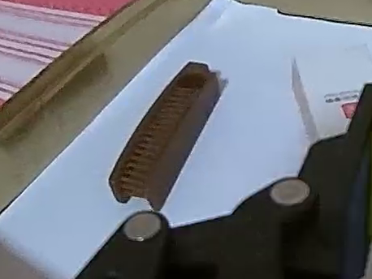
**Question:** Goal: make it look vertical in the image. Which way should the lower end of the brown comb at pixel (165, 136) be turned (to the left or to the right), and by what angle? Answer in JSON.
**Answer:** {"turn": "right", "degrees": 30}

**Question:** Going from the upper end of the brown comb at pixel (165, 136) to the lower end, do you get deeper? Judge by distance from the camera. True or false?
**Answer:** False

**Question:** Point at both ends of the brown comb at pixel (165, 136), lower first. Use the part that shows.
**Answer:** (126, 206) and (208, 67)

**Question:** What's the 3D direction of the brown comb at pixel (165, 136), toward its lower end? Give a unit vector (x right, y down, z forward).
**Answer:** x=-0.39, y=0.67, z=-0.63

